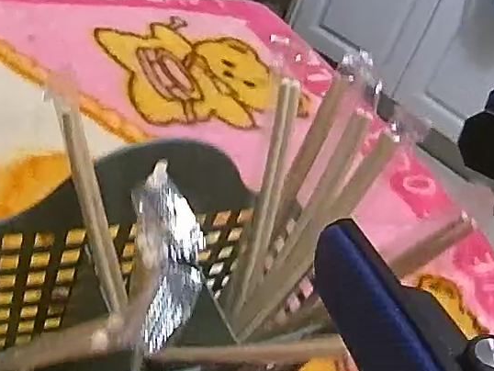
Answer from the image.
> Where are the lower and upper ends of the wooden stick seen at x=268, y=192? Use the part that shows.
x=239, y=305 and x=291, y=77
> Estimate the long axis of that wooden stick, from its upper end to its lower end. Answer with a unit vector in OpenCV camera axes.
[-0.19, 0.93, 0.32]
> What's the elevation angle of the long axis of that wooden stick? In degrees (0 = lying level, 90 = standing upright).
65°
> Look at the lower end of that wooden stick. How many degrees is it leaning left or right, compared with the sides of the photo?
left by 13°
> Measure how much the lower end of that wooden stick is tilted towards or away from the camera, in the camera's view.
away by 20°
